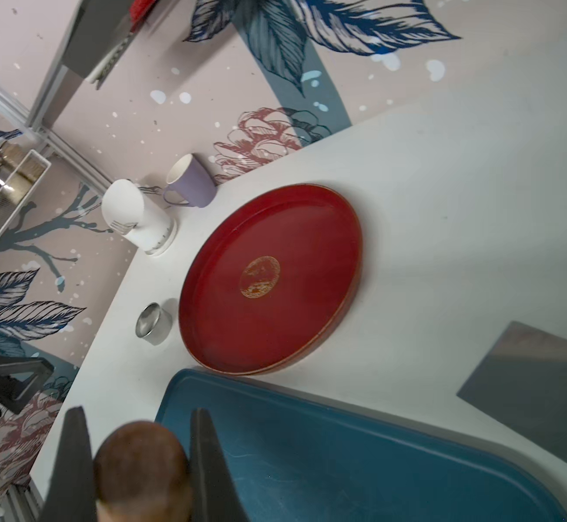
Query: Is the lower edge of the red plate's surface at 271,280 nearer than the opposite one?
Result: Yes
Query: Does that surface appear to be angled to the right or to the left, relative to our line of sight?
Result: Left
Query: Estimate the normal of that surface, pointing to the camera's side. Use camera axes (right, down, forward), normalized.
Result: [-0.50, -0.54, -0.68]
